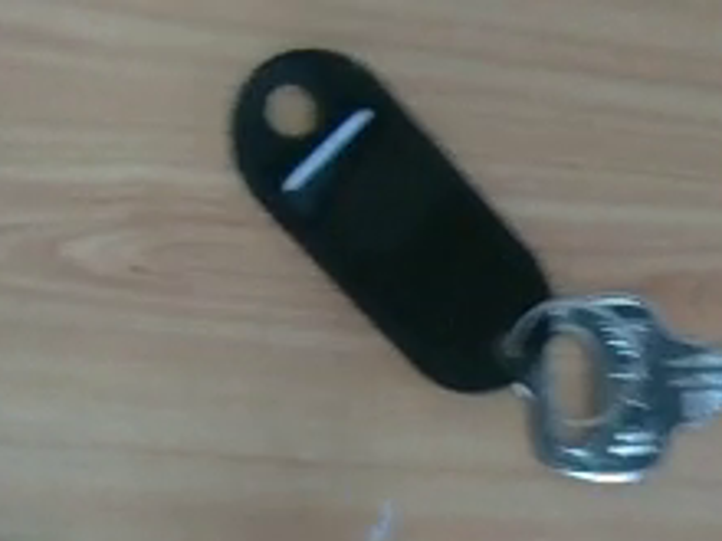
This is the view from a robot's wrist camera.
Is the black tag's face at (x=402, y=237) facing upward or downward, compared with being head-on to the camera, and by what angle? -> Upward by 6°
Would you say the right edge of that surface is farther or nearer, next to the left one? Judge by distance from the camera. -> Farther
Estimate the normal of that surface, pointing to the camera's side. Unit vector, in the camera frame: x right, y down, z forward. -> x=0.12, y=-0.09, z=-0.99
